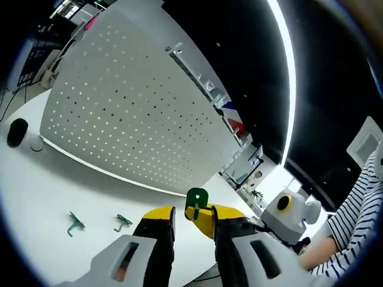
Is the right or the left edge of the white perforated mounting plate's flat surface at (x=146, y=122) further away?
Right
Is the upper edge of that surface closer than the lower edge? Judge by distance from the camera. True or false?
True
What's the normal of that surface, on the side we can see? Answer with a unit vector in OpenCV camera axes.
(0.46, 0.53, -0.72)
